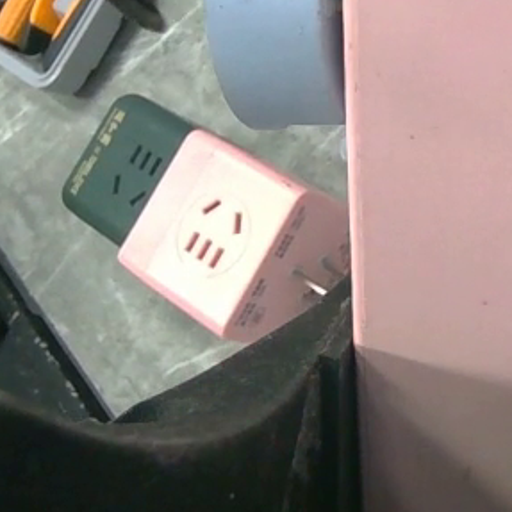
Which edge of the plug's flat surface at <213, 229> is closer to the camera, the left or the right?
the right edge
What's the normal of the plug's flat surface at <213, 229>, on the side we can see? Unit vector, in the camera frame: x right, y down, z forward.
x=-0.55, y=-0.18, z=-0.82
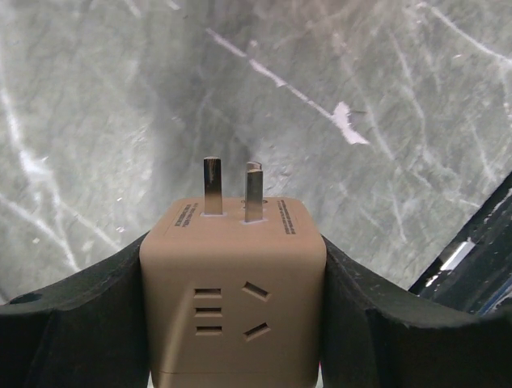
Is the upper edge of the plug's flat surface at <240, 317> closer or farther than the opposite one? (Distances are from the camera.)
closer
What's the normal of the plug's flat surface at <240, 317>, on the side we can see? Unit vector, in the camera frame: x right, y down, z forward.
x=0.03, y=0.23, z=-0.97
